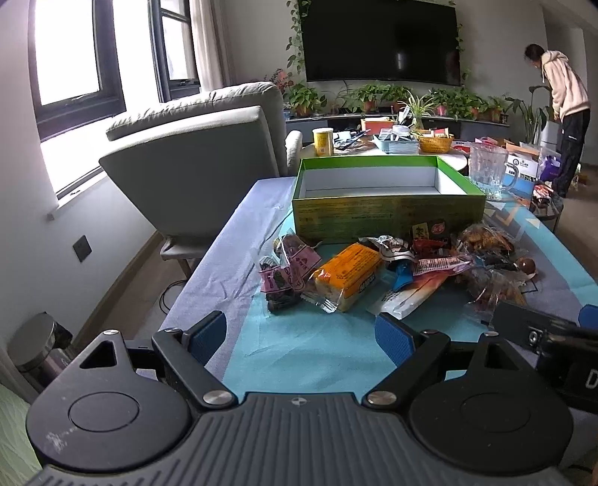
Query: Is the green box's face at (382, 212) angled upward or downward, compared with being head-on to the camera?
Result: Downward
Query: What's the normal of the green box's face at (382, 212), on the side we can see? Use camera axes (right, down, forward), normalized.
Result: (-0.08, 0.54, -0.84)
